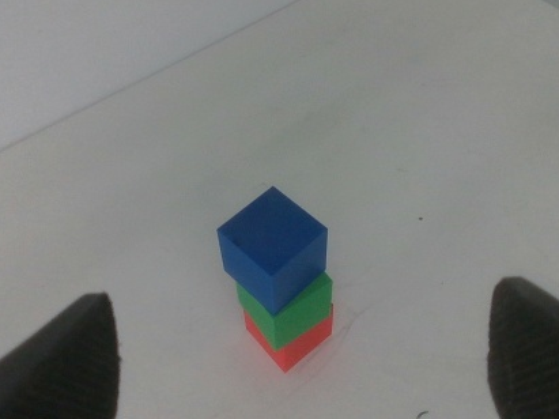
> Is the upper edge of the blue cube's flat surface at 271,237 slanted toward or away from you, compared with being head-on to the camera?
Away
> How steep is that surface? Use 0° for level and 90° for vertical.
3°
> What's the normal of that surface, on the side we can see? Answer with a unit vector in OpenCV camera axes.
(-0.07, -0.56, -0.82)
